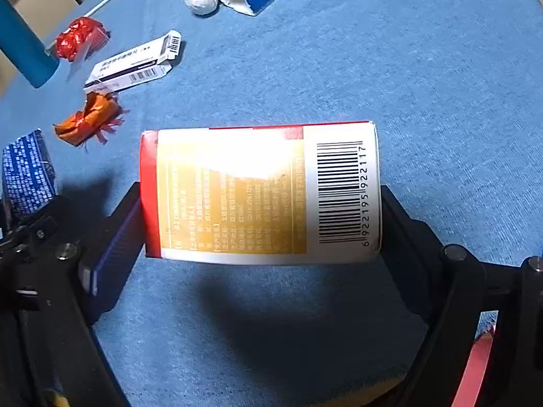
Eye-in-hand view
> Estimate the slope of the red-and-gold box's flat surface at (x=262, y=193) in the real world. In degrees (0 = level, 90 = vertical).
30 deg
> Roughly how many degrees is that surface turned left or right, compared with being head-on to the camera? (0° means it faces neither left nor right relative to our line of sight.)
left by 7 deg
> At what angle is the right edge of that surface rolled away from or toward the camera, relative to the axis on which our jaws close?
toward the camera by 8 deg
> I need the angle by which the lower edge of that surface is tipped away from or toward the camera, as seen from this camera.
away from the camera by 2 deg
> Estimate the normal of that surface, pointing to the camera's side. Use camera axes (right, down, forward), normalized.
x=-0.09, y=0.07, z=-0.99
